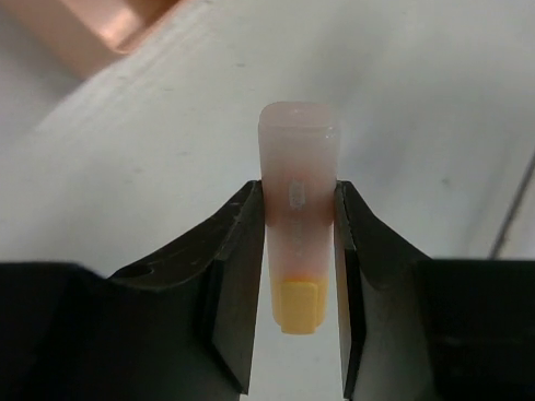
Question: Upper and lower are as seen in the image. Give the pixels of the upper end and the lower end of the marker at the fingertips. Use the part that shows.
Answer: (299, 102) and (297, 333)

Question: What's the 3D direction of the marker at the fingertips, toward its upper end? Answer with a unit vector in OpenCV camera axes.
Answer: x=-0.04, y=-0.78, z=-0.62

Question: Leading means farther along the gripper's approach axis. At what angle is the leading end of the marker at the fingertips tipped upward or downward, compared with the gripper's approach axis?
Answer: up by 71 degrees

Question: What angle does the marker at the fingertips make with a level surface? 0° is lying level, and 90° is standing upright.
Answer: 26 degrees

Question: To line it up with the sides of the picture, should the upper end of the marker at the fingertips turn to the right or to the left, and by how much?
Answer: 0 degrees

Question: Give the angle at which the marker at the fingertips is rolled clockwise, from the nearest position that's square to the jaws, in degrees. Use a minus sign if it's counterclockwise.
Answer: 2

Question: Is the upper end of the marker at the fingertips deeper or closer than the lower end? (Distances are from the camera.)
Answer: closer

